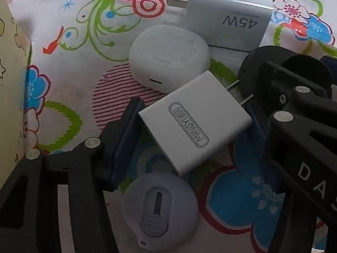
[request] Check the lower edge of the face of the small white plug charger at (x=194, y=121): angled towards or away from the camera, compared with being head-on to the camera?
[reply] towards
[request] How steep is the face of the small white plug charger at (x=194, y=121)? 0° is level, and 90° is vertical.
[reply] 3°
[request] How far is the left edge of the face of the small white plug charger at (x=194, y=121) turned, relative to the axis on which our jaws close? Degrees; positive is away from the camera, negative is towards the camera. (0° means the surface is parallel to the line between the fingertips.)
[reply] -1
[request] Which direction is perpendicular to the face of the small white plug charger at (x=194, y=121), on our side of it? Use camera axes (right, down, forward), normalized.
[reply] (-0.06, -0.26, -0.96)
